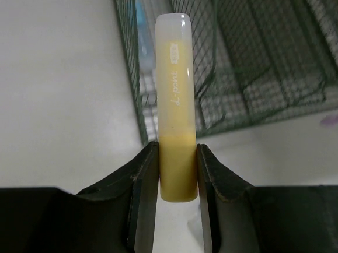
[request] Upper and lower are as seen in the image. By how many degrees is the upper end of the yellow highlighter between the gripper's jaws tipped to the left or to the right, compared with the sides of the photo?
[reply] To the left by 2 deg.
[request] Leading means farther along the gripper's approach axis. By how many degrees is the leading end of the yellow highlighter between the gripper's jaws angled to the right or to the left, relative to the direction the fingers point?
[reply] To the left by 2 deg.
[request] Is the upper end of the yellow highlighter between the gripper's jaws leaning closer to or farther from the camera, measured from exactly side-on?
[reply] Farther from the camera.
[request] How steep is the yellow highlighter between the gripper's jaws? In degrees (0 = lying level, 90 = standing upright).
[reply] 11 deg.
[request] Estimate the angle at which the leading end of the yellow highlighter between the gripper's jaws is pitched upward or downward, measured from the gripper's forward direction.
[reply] Upward by 34 deg.
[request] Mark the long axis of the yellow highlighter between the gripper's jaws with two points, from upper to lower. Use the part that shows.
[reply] (x=174, y=13) and (x=179, y=202)
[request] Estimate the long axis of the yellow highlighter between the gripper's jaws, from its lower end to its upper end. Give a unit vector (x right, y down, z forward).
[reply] [-0.03, -1.00, 0.08]
